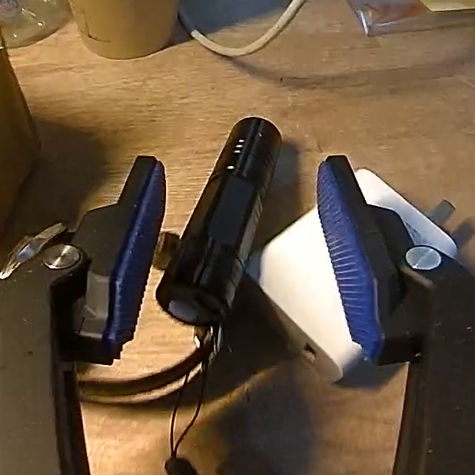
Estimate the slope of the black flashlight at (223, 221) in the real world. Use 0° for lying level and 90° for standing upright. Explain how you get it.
Ends: upper (261, 118); lower (184, 322)
Axis, lower to upper (right, down, forward): (0.23, -0.71, 0.67)
Up: (0.01, -0.42, -0.91)
Result: 18 degrees

